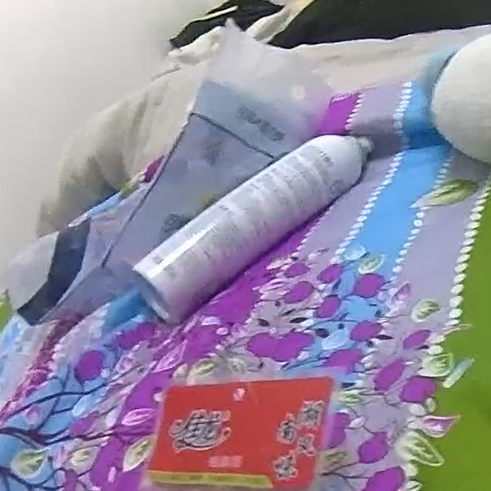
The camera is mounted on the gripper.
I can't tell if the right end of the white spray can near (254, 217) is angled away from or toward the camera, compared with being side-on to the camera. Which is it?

Away.

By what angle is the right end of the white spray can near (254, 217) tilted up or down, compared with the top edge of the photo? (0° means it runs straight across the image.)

Up by 37 degrees.

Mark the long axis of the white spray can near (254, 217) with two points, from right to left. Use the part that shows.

(368, 140) and (148, 303)

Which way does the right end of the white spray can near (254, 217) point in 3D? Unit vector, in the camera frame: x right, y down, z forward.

(0.74, -0.57, 0.37)

